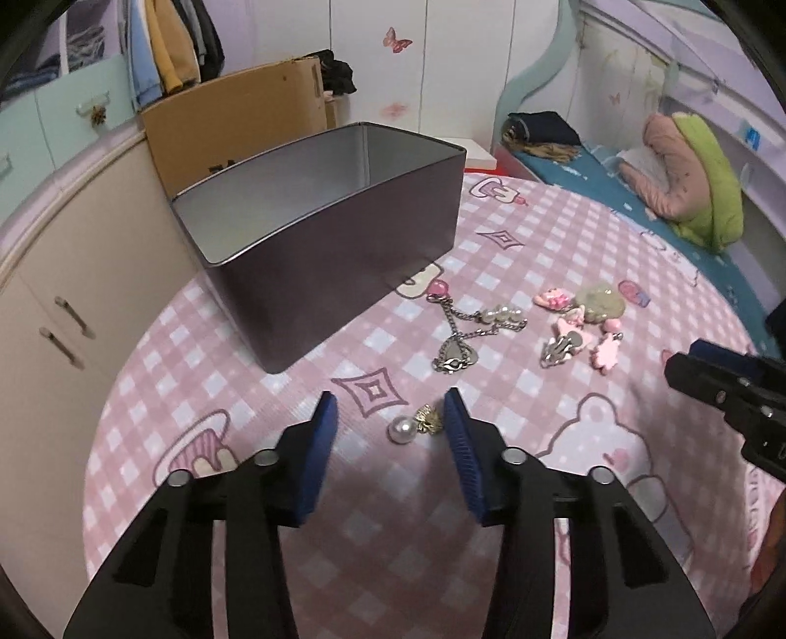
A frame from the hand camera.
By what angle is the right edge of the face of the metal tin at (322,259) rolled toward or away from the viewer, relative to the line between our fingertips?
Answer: Away from the viewer by 44 degrees
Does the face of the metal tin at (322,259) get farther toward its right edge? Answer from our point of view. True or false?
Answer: True
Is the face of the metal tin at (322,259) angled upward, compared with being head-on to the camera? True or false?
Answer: False
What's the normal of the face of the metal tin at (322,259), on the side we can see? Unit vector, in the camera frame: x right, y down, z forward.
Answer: x=0.71, y=0.55, z=-0.45
